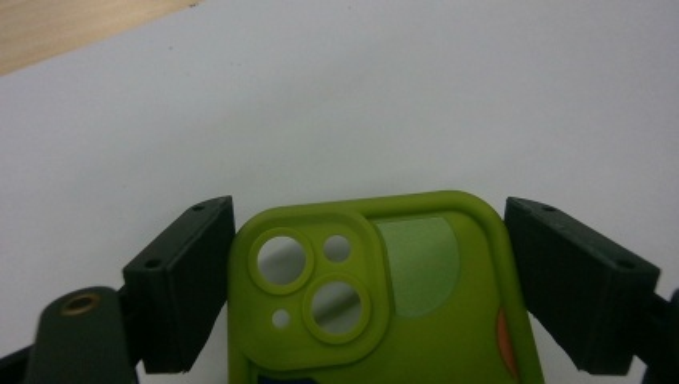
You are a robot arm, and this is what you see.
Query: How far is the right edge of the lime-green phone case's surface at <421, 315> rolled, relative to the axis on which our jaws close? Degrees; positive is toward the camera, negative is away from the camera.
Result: 1
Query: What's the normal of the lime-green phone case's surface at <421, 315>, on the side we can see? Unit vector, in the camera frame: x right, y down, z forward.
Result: [-0.02, -0.25, -0.97]
